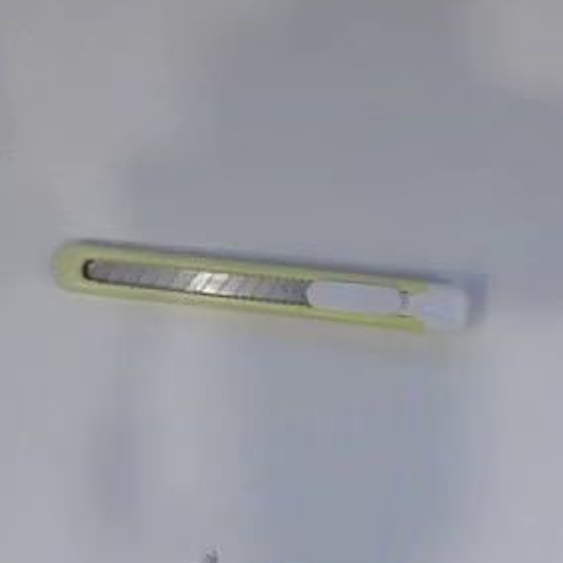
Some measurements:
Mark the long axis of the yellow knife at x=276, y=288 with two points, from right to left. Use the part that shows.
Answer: x=476, y=310 and x=54, y=263
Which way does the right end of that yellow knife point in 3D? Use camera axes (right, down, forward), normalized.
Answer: [0.94, 0.09, -0.31]
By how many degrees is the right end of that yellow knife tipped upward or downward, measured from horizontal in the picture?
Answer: Down by 6 degrees
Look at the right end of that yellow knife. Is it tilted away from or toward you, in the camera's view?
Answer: Toward
